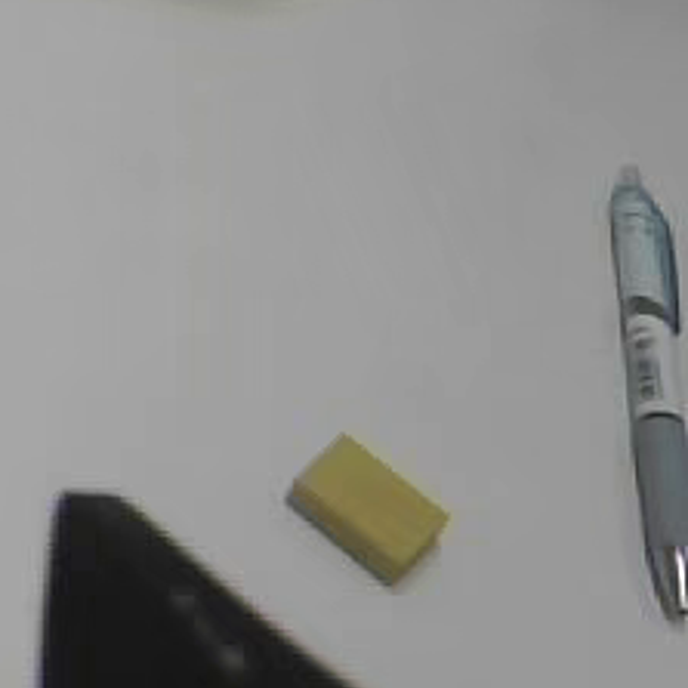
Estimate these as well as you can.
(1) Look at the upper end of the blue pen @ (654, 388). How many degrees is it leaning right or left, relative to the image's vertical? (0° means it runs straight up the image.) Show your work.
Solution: Ends: upper (635, 167); lower (674, 618)
Result: 5° left
